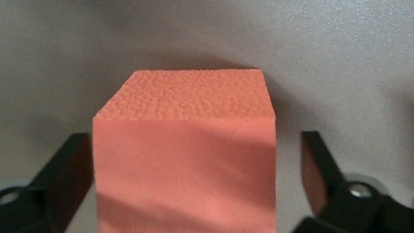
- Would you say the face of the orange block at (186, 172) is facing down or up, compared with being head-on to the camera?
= Down
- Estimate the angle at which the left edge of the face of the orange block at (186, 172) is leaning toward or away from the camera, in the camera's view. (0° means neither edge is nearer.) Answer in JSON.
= {"direction": "away", "degrees": 5}
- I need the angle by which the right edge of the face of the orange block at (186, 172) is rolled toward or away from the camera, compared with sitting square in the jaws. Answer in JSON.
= {"direction": "none", "degrees": 0}
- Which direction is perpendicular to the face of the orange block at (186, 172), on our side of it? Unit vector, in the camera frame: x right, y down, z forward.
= (-0.03, 0.34, -0.94)
